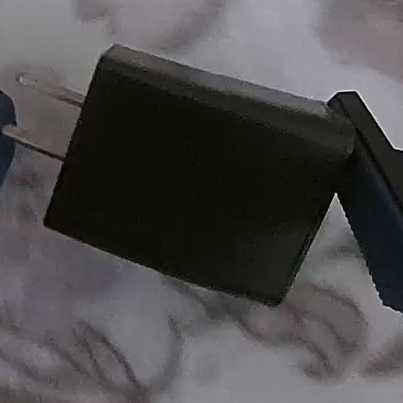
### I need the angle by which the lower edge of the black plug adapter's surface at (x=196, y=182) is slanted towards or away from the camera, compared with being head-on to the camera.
away from the camera by 20°

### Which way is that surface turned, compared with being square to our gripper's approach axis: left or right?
left

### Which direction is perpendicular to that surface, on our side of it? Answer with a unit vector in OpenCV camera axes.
(-0.09, 0.38, -0.92)

